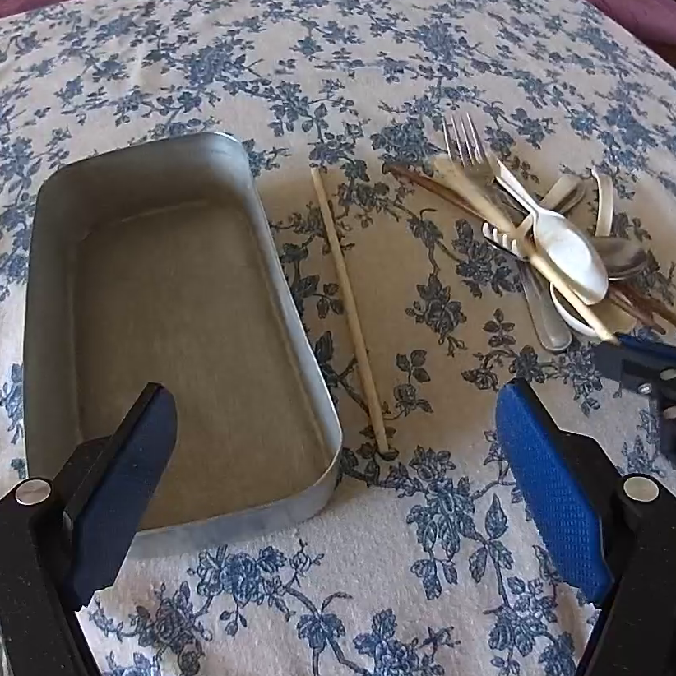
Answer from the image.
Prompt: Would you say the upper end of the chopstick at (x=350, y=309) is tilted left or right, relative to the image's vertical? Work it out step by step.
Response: Ends: upper (x=315, y=166); lower (x=385, y=452)
Result: Left.

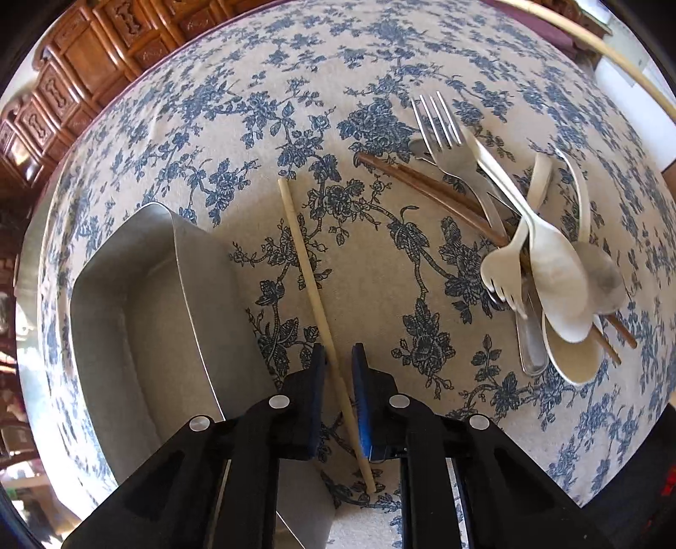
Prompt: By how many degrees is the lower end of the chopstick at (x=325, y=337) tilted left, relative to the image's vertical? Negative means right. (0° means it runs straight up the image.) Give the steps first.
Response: Ends: lower (x=373, y=493); upper (x=283, y=177)
Result: -16

